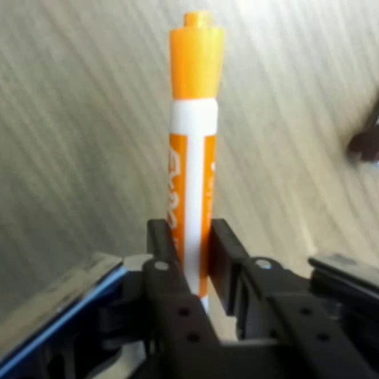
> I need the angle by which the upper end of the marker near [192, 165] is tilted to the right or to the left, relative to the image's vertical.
0 deg.
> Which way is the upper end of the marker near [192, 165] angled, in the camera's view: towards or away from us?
Towards.
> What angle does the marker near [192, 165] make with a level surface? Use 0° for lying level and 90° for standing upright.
2 deg.
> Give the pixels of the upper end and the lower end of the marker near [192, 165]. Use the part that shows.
[193, 11] and [191, 308]
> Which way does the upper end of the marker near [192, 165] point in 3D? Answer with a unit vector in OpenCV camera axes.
x=0.00, y=-0.97, z=-0.25
